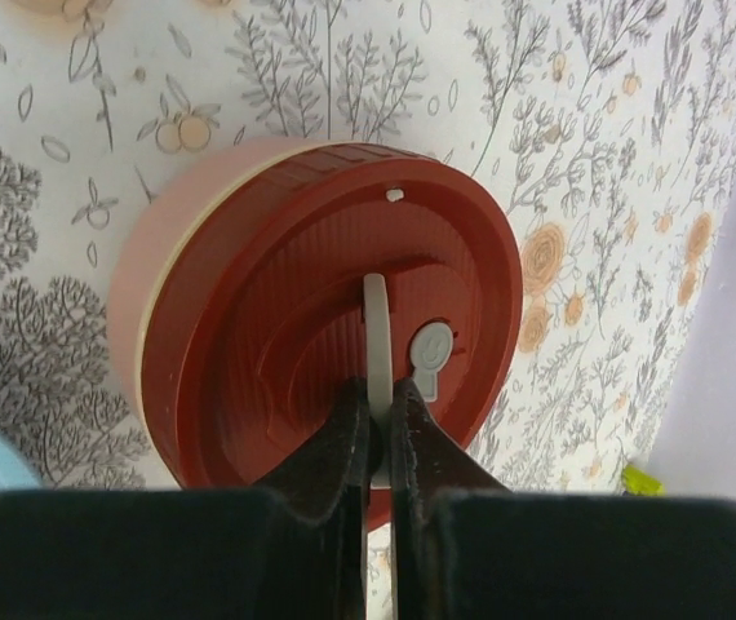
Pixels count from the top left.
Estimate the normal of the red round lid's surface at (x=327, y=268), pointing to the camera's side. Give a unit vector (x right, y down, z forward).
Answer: (0.51, 0.33, -0.79)
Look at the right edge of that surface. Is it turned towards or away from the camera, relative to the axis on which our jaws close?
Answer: Away
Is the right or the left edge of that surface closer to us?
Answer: Left
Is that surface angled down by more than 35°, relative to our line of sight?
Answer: Nope
